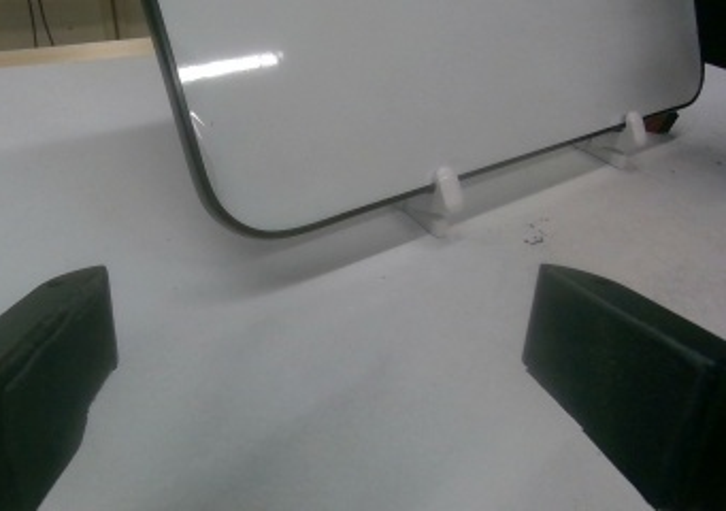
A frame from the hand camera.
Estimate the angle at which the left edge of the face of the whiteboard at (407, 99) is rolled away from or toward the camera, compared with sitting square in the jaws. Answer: toward the camera by 25 degrees
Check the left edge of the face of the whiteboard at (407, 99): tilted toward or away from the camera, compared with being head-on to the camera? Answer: toward the camera
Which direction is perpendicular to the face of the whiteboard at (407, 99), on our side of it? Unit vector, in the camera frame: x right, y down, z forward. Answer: [0.58, -0.02, -0.81]
